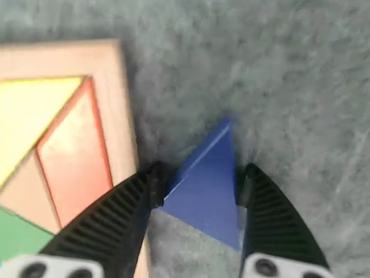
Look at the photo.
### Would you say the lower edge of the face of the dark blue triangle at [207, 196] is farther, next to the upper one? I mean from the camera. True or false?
True.

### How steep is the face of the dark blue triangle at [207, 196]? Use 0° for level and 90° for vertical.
2°.

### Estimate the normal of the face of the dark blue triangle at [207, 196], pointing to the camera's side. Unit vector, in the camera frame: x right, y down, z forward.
x=-0.01, y=0.49, z=-0.87

